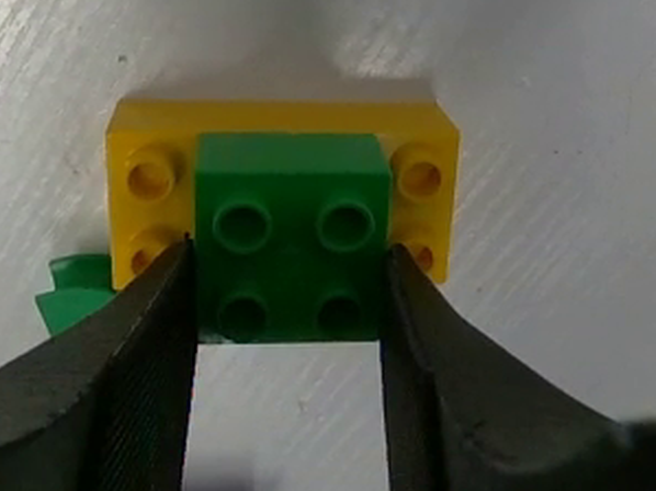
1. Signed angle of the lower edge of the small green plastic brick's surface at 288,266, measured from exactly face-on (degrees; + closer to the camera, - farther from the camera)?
-23
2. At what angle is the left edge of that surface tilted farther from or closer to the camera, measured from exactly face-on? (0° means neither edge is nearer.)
closer by 5 degrees
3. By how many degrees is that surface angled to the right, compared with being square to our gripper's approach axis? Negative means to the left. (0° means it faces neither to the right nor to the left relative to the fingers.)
9
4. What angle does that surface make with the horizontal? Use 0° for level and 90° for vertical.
4 degrees
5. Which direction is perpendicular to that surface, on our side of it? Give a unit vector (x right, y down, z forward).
[0.12, 0.37, -0.92]
